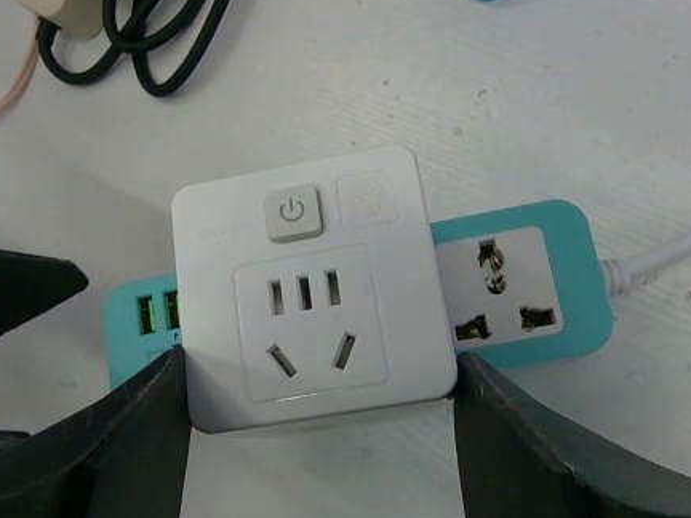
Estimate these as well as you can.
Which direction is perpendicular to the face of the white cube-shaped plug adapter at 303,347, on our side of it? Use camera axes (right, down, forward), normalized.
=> (-0.09, -0.27, -0.96)
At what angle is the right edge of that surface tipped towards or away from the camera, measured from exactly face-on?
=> towards the camera by 9 degrees
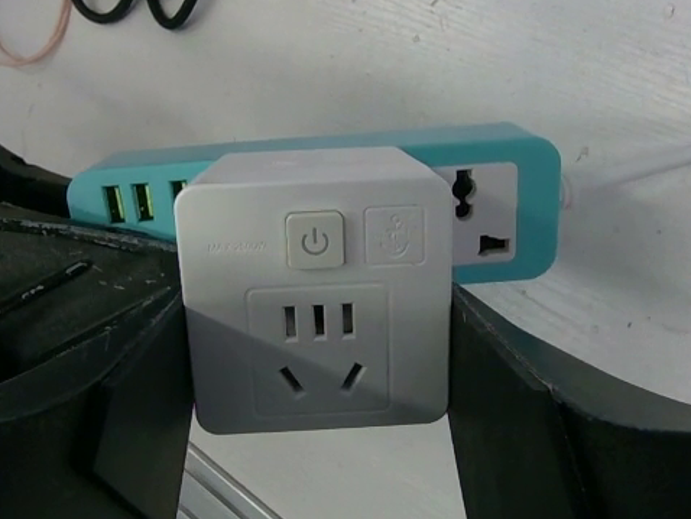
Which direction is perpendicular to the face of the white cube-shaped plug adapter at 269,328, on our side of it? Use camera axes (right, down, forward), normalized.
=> (0.06, 0.25, -0.97)
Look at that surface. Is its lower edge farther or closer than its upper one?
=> farther
